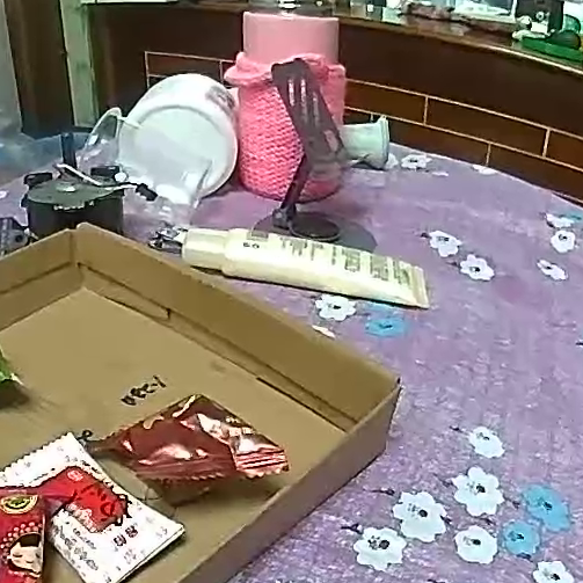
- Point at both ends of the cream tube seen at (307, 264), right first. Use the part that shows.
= (430, 290) and (183, 244)
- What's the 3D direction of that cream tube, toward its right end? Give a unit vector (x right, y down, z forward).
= x=0.99, y=0.17, z=0.00
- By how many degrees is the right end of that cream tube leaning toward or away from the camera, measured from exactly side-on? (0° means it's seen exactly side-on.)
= 1 degree away
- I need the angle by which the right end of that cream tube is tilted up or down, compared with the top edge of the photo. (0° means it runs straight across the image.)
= 11 degrees down
